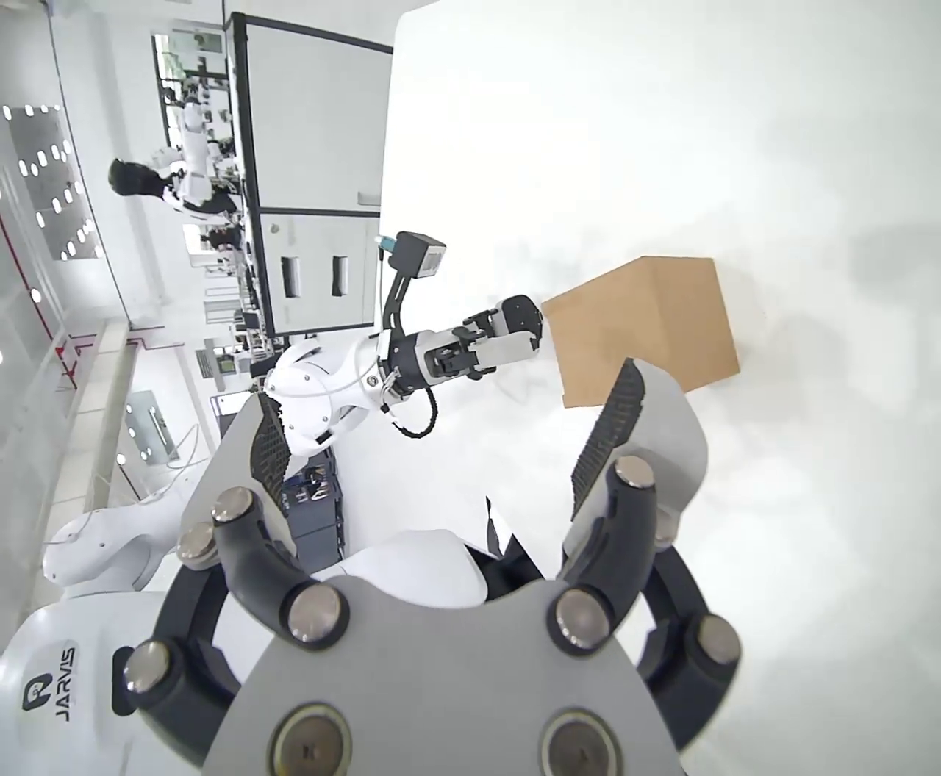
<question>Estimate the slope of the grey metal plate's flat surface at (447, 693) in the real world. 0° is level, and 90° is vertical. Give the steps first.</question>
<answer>Normal (right, down, forward): (0.05, -0.71, -0.70)
Up: (-0.83, 0.19, -0.52)
Result: 79 degrees.</answer>
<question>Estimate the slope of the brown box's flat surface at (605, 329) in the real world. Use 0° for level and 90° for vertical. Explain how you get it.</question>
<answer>Normal (right, down, forward): (-0.78, 0.16, -0.60)
Up: (-0.83, 0.19, -0.52)
Result: 6 degrees.</answer>
